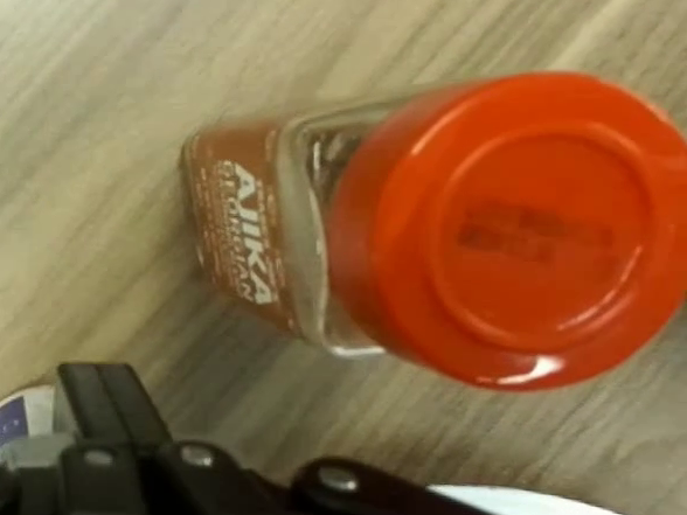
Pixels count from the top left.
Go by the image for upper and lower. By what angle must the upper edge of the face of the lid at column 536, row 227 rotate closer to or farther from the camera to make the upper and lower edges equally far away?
turn it farther from the camera by 8 degrees
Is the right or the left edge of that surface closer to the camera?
the left edge
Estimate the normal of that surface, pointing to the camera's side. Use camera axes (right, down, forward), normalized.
x=0.35, y=0.14, z=-0.92
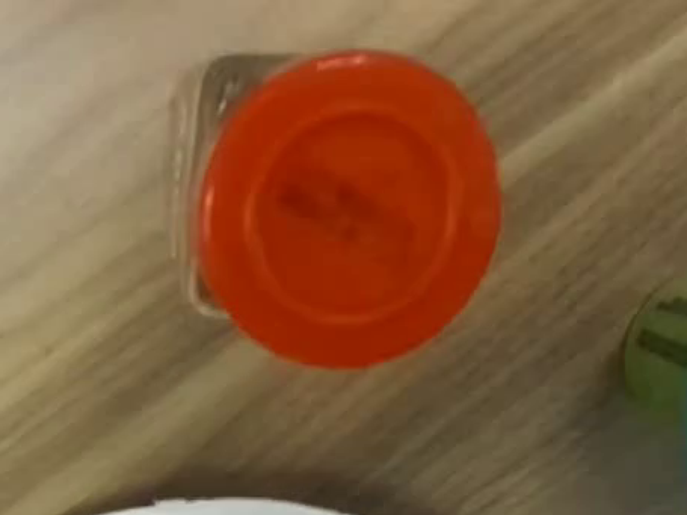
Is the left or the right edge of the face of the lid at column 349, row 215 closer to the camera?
the left edge
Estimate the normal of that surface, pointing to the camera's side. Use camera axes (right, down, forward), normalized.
x=0.18, y=0.15, z=-0.97
